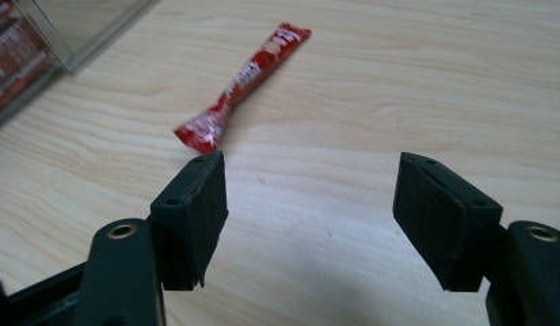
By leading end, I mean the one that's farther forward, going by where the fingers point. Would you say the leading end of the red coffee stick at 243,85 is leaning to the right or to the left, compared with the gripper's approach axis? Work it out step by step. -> Ends: upper 301,20; lower 189,147
Axis, lower to upper (right, down, forward): x=0.42, y=-0.71, z=0.57
Fingers: x=0.02, y=-0.31, z=0.95
Result: right
